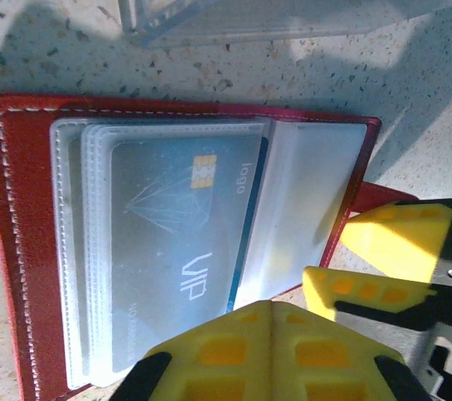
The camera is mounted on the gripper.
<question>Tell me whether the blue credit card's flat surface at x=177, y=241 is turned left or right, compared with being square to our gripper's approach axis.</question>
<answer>Right.</answer>
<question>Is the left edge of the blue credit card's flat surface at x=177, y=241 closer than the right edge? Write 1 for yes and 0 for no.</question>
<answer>1</answer>
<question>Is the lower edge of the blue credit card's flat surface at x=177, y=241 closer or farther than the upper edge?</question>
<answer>Farther.</answer>
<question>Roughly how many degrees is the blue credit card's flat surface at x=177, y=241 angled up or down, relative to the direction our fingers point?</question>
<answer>10° down.</answer>
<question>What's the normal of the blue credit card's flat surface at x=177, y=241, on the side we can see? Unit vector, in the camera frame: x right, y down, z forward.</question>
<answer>(0.60, 0.44, -0.67)</answer>
